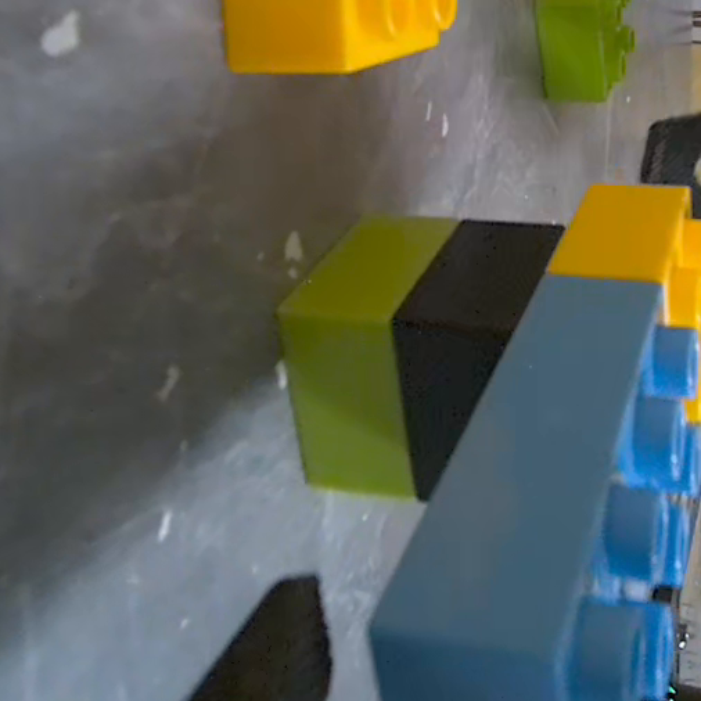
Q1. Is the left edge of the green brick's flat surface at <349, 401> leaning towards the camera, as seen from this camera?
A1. No.

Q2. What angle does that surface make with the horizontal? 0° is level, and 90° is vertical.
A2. 88°.

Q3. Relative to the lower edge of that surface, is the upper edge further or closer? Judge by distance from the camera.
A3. Closer.

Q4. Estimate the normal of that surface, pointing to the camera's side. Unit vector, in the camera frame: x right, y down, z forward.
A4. x=-0.40, y=0.53, z=-0.75

